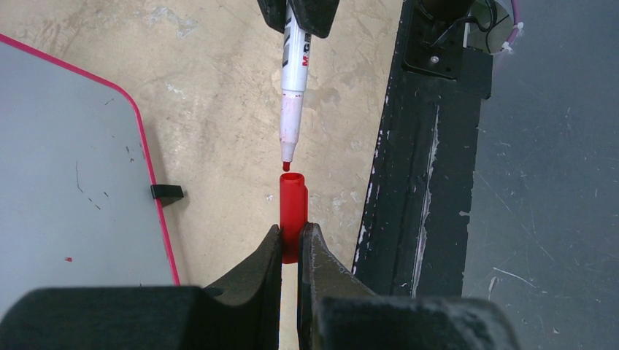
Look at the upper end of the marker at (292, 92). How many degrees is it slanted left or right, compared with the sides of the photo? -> right by 4 degrees
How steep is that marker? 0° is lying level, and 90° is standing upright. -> 37 degrees
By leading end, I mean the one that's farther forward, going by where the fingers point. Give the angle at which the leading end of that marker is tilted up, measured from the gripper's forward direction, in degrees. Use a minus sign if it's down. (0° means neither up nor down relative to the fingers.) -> 64
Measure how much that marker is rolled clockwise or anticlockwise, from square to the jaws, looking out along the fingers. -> clockwise by 6 degrees
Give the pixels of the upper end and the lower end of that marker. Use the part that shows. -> (299, 3) and (286, 171)
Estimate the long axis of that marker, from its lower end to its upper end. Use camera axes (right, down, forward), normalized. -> [0.10, -0.93, -0.36]
